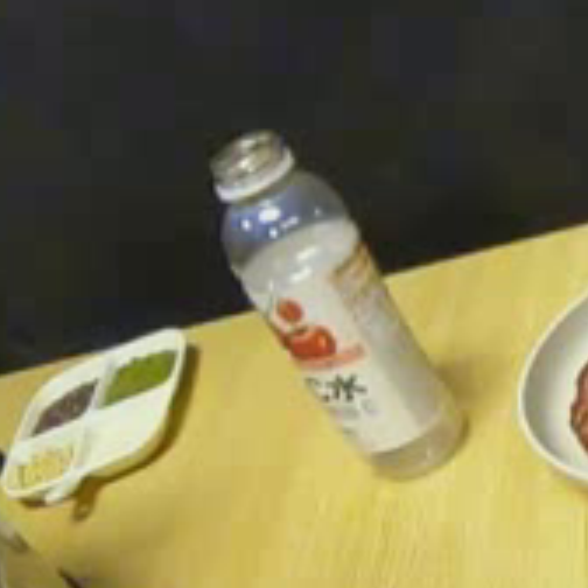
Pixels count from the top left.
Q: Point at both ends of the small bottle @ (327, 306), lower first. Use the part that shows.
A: (431, 467) and (238, 138)
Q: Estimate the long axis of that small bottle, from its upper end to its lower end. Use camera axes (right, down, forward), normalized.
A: (0.46, 0.83, 0.30)
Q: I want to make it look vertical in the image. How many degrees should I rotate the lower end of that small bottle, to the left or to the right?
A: turn it 30 deg left
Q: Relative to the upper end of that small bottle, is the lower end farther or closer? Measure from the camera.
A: farther
